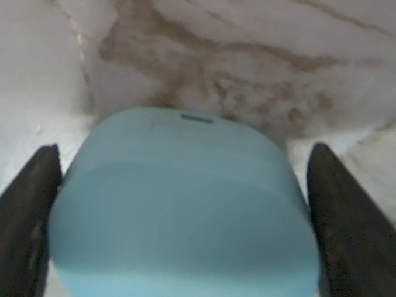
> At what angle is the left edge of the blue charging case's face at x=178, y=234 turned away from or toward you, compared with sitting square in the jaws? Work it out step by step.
Normal (right, down, forward): (0.03, 0.44, -0.90)
Line between the fingertips: (1.00, -0.01, 0.04)
Result: 0 degrees.
